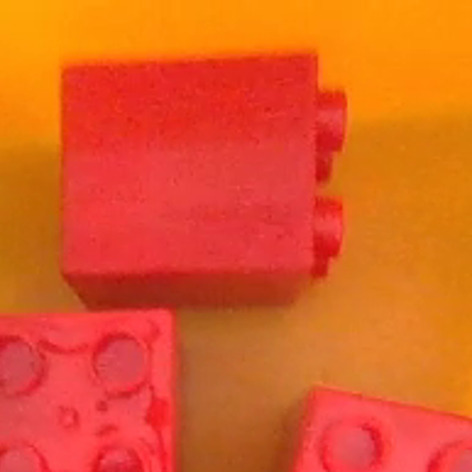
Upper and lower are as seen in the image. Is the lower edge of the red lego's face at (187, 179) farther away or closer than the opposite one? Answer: Closer.
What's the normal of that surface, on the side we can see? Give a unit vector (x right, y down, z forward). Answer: [0.03, -0.19, -0.98]
